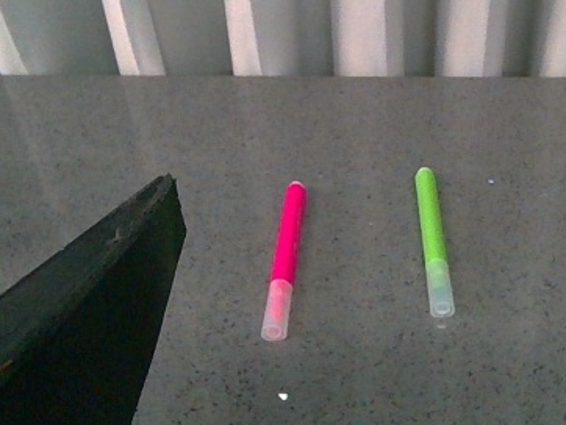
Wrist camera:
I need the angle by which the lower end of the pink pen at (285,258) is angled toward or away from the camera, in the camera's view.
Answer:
41 deg toward the camera.
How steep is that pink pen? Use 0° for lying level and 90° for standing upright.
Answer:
2 deg.
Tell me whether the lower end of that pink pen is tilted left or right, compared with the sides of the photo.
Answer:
Left.
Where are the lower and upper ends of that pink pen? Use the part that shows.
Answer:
(271,340) and (298,182)
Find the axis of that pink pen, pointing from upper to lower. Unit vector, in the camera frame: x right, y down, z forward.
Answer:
(-0.13, 0.70, -0.70)
